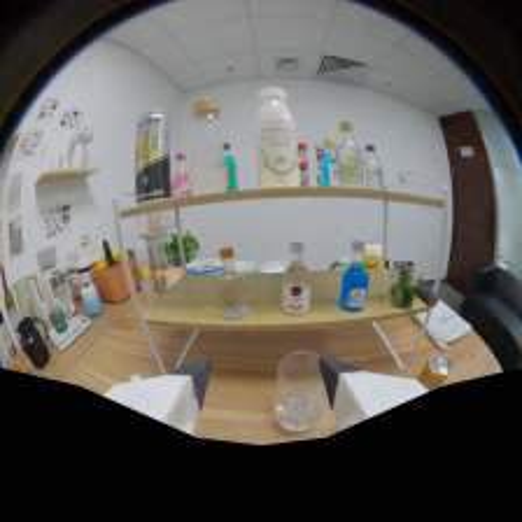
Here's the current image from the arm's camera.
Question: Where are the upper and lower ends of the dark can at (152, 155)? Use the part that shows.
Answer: (155, 112) and (153, 199)

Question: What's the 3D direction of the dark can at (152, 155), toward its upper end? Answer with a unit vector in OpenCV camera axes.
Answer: (-0.05, -0.96, -0.26)

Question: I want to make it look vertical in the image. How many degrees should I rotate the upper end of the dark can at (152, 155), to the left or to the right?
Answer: Turn it left by 2 deg

